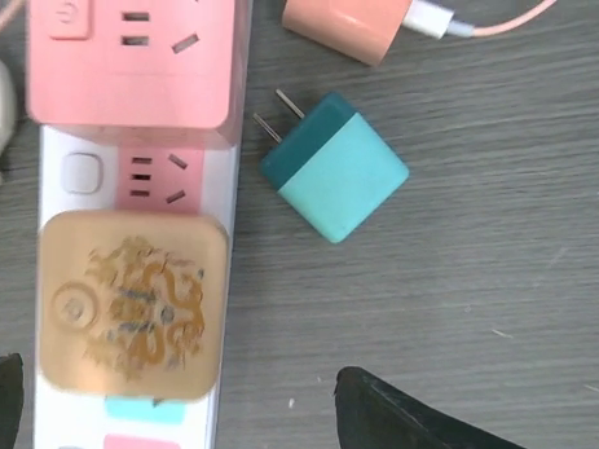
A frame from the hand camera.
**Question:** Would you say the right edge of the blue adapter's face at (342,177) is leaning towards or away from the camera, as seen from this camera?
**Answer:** Away.

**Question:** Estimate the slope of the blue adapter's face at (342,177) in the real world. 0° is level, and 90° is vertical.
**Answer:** 2°.

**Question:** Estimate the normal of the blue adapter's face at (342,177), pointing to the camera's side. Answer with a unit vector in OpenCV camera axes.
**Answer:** (0.08, 0.06, -0.99)

